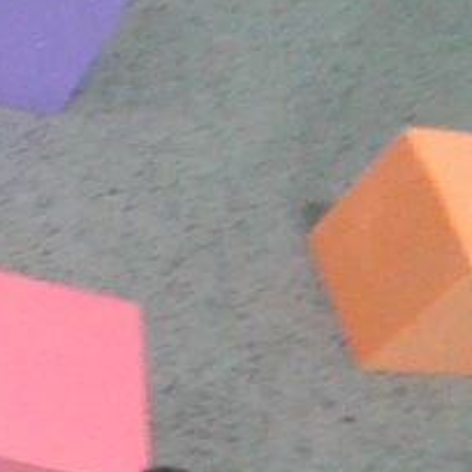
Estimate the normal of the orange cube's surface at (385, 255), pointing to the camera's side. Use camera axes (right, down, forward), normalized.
(-0.84, -0.07, -0.54)
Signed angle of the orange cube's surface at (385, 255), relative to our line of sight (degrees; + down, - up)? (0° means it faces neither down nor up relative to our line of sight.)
-6
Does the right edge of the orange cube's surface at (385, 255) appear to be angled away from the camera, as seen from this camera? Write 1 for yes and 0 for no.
0
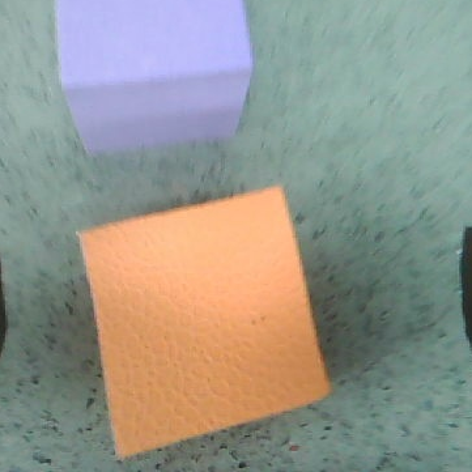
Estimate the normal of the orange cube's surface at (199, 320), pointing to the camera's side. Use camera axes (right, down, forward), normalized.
(0.06, -0.23, -0.97)
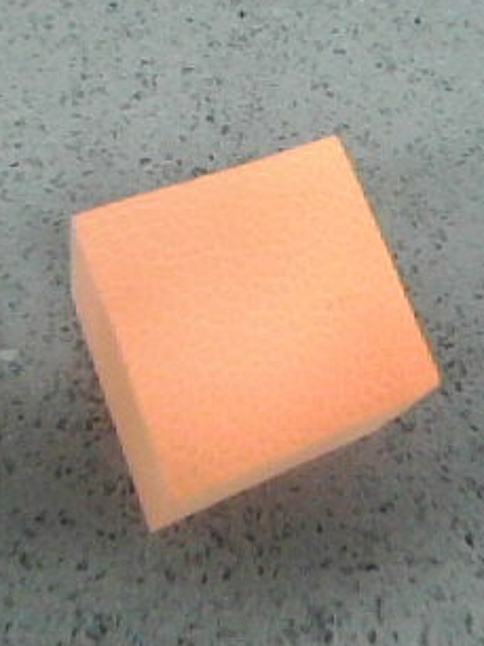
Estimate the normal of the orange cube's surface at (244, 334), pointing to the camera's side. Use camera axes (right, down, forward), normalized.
(0.13, -0.26, -0.96)
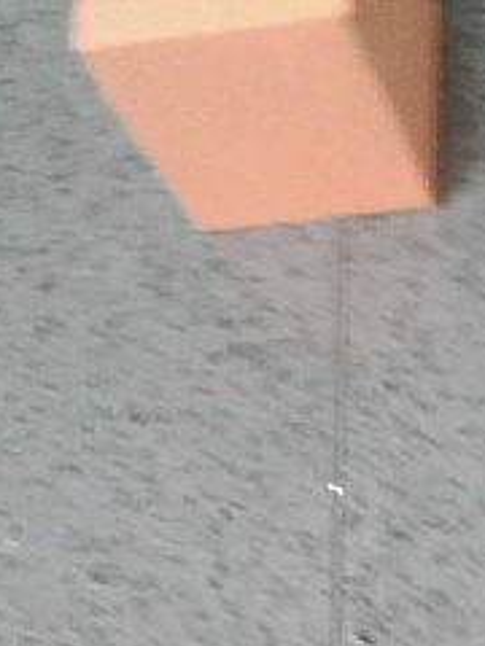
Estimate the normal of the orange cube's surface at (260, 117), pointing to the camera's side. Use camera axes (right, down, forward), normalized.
(-0.08, 0.84, -0.53)
